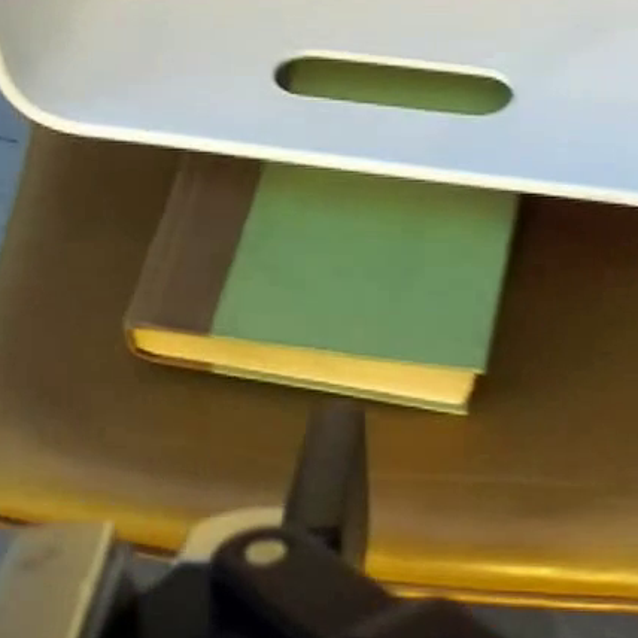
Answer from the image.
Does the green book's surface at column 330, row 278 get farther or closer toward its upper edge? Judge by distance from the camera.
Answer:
Farther
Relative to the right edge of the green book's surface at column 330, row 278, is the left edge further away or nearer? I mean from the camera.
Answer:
Further away
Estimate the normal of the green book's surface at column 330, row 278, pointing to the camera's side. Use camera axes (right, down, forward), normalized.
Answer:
x=-0.15, y=-0.45, z=-0.88
